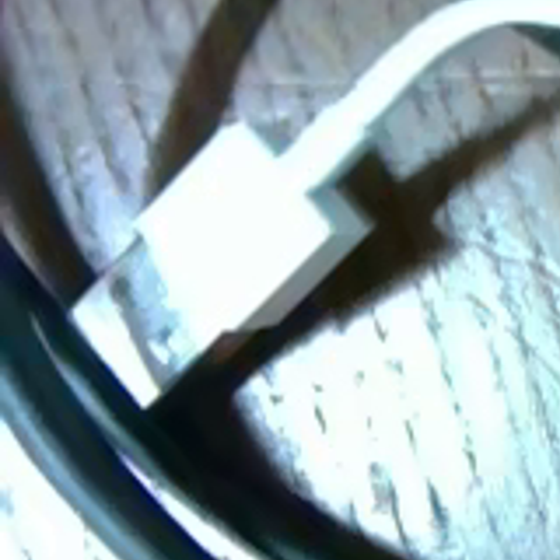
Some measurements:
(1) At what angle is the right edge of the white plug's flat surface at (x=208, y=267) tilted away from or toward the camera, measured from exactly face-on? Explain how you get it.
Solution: Normal (right, down, forward): (-0.60, -0.01, -0.80)
Result: Toward the camera by 39 degrees.
